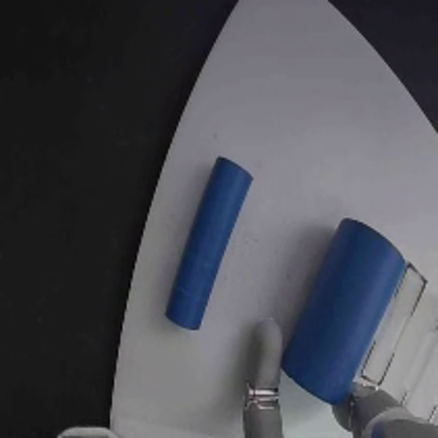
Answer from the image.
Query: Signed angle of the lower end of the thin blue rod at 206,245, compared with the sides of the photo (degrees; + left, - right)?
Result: 19
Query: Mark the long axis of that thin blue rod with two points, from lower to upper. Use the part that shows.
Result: 181,327 and 236,164
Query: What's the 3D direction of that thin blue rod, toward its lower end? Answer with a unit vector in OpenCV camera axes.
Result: (-0.40, 0.92, -0.04)
